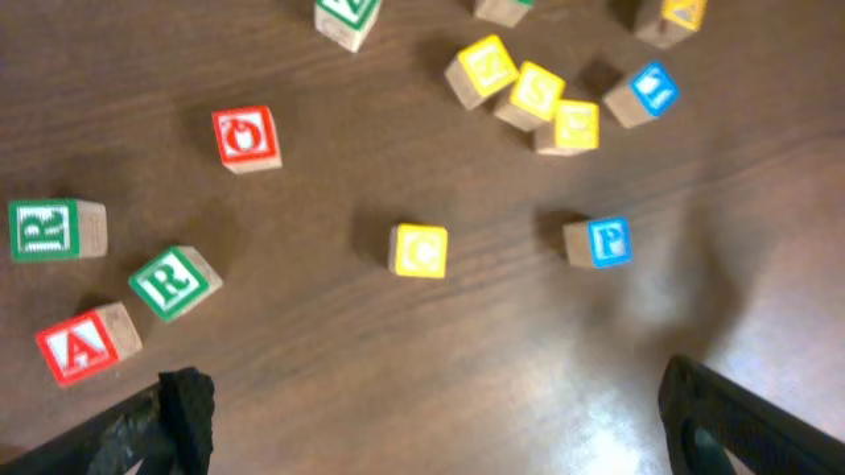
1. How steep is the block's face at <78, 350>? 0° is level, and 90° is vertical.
0 degrees
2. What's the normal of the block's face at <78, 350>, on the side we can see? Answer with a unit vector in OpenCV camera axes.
(0.22, -0.01, -0.98)
